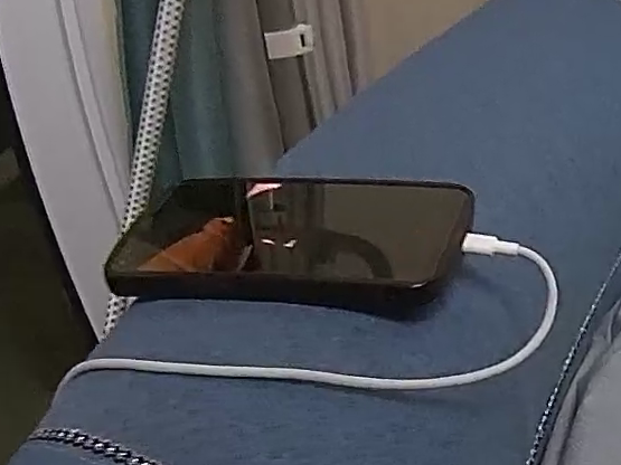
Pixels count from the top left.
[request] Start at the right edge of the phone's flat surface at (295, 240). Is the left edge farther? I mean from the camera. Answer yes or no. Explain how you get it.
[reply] Normal (right, down, forward): [-0.17, -0.82, -0.55]
Result: yes
